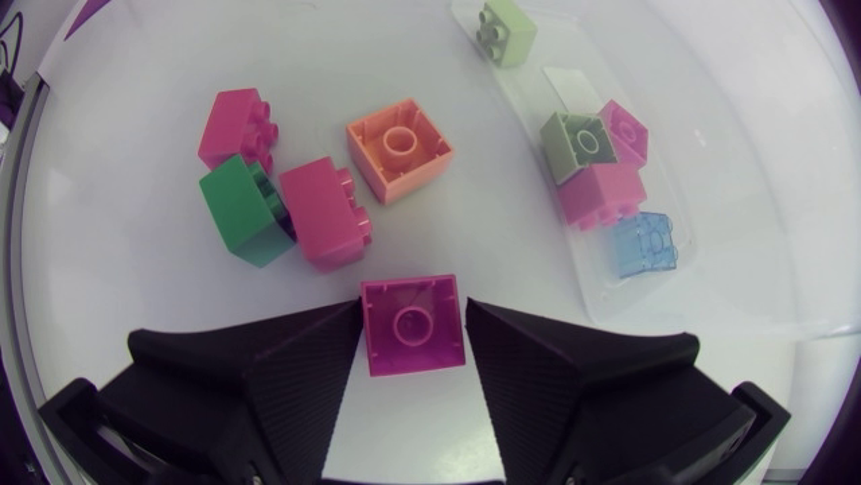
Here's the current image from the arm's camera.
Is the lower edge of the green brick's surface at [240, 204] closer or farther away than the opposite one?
Closer

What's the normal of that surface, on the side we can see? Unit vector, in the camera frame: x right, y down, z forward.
x=0.20, y=-0.24, z=-0.95

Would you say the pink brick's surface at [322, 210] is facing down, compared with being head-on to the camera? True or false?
False

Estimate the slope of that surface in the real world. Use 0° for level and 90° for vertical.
1°

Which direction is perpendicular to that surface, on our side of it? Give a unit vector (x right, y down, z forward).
x=0.20, y=-0.23, z=-0.95

